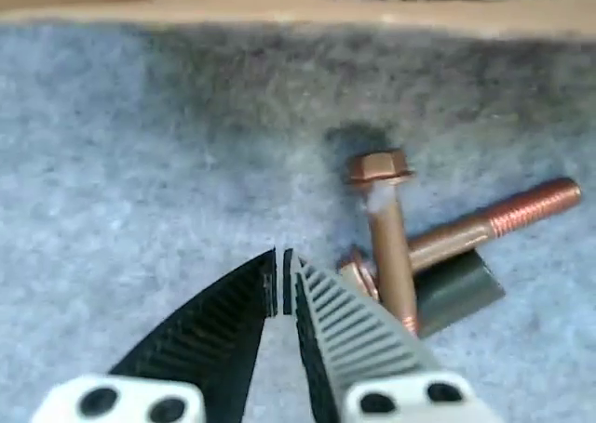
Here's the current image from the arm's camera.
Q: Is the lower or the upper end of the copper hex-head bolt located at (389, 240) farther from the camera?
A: lower
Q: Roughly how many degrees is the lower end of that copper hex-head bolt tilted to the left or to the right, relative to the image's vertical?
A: right by 9°
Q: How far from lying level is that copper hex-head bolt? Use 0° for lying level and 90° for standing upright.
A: 10°
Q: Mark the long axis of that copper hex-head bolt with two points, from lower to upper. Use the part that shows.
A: (403, 334) and (375, 152)
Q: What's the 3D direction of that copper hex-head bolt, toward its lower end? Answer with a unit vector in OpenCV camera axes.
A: (0.20, 0.94, 0.27)
